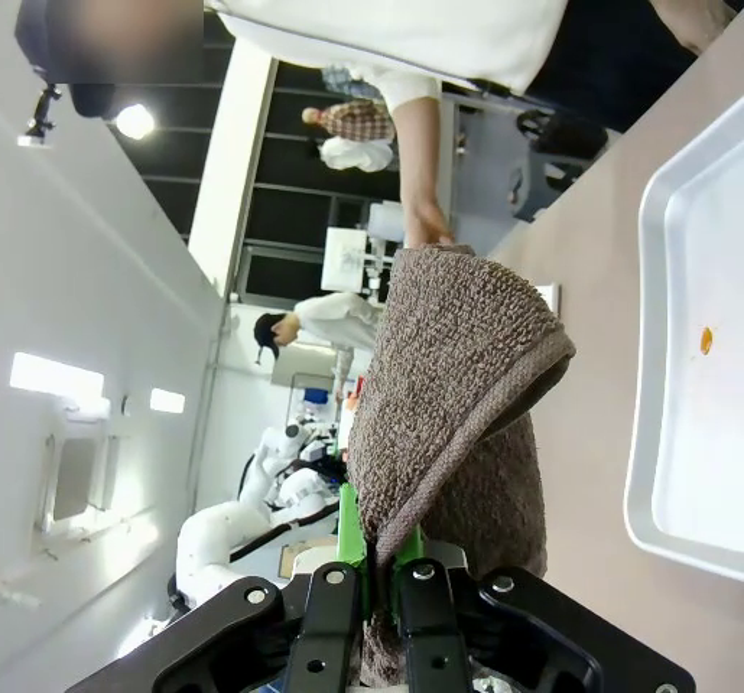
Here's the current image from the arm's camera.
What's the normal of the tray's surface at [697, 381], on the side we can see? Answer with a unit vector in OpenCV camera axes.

[-0.98, -0.15, -0.10]

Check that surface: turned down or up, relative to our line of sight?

up

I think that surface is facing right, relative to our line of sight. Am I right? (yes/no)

no

